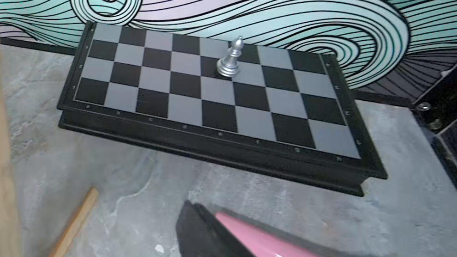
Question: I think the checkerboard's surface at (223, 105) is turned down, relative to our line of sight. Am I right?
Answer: No

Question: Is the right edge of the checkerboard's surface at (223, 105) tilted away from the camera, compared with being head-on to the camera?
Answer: Yes

